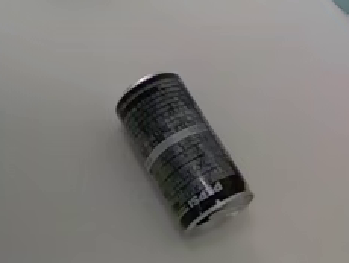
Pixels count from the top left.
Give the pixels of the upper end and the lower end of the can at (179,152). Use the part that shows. (138,82) and (220,222)
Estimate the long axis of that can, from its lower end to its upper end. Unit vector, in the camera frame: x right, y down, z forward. (-0.47, -0.80, 0.38)
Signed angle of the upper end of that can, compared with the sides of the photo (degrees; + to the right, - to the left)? -30
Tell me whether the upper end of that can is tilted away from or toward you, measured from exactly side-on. Away.
